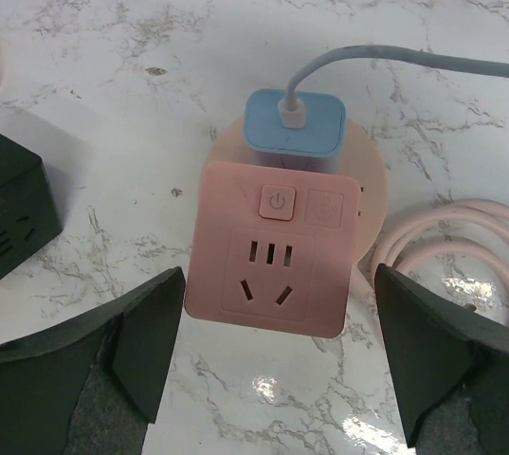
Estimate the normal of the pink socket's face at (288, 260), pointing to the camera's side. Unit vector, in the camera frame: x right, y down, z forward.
[-0.14, -0.07, -0.99]
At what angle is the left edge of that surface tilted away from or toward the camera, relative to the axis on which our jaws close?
away by 3°
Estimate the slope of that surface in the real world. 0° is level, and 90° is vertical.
1°
